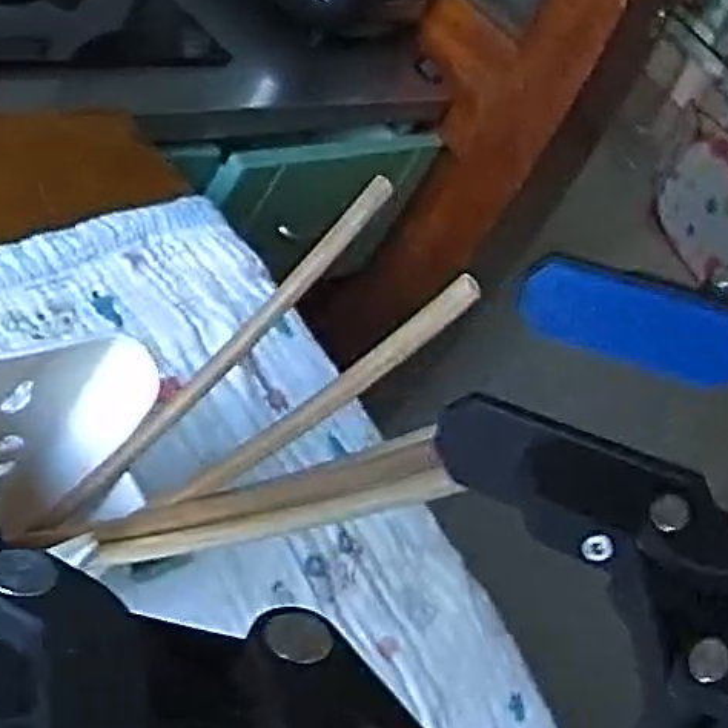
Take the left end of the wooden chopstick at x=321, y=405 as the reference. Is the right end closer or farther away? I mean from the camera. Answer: Closer
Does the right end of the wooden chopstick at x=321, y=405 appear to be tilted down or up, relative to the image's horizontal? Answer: Up
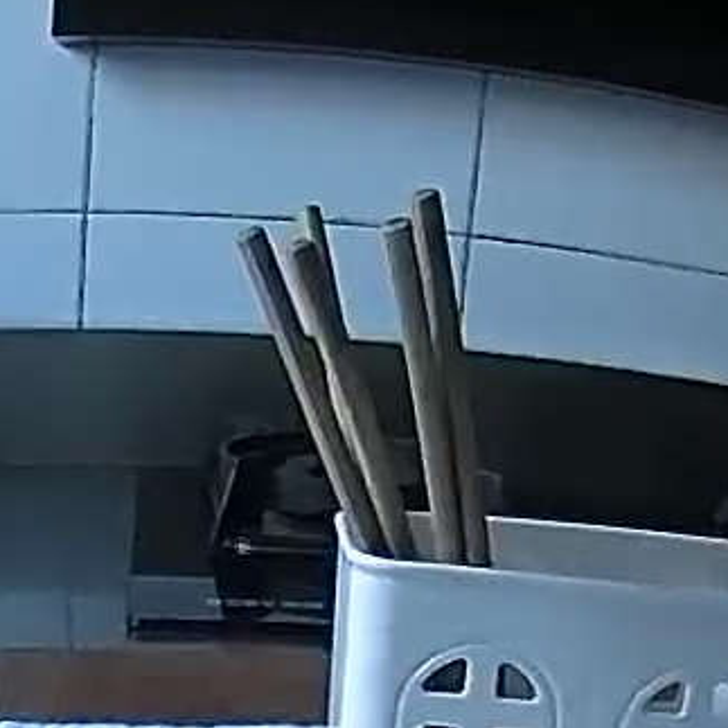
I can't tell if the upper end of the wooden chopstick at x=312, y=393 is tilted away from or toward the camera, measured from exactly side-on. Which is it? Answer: Toward
